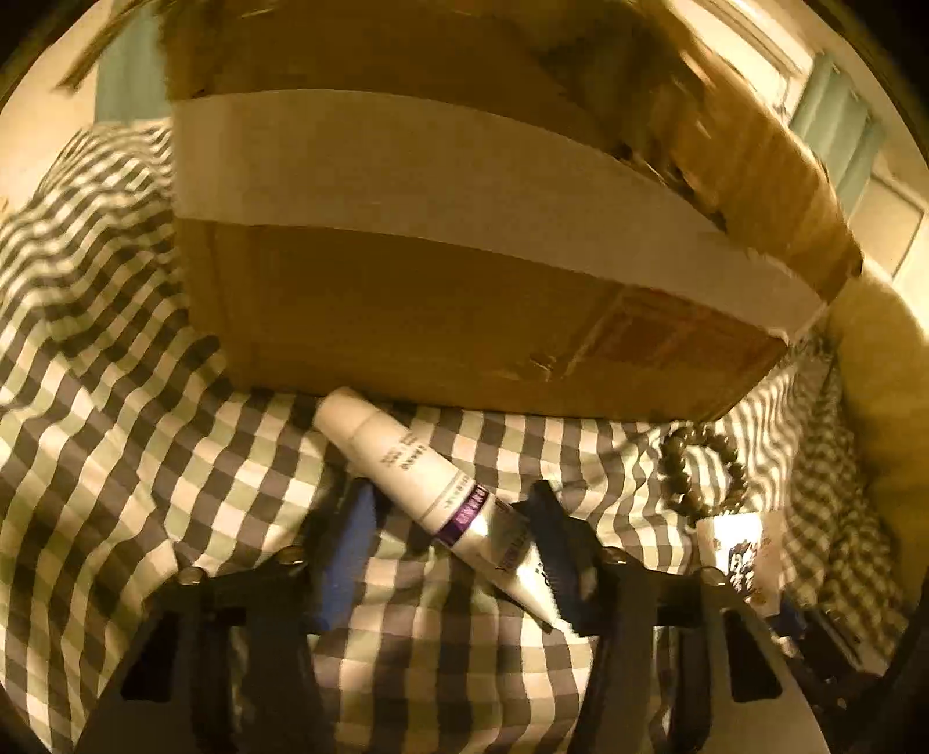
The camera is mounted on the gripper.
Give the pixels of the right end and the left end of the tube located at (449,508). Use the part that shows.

(576,614) and (330,392)

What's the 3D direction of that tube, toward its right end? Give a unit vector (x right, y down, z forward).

x=0.73, y=0.66, z=-0.14

